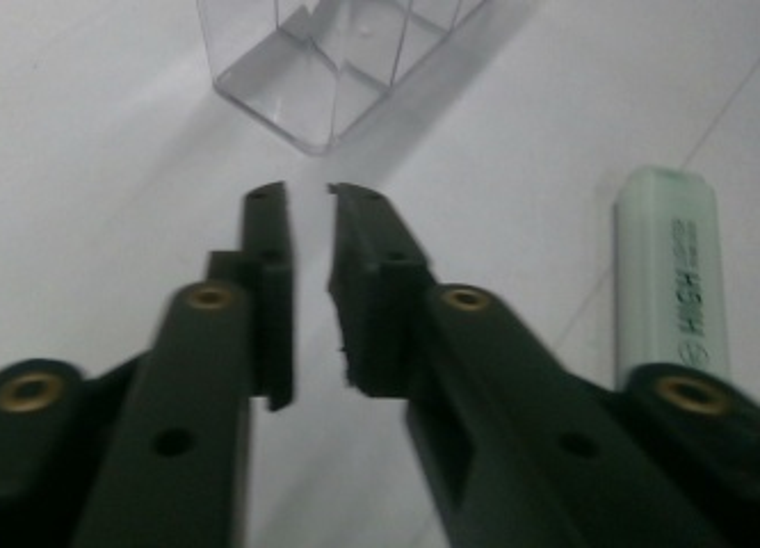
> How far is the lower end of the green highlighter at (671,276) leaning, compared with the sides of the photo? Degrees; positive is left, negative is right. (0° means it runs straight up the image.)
-2
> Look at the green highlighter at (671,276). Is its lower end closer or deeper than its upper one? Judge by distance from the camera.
closer
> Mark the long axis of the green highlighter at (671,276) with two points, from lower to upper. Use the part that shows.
(675,388) and (667,164)
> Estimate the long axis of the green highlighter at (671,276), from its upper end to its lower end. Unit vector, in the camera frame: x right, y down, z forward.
x=-0.22, y=0.85, z=-0.48
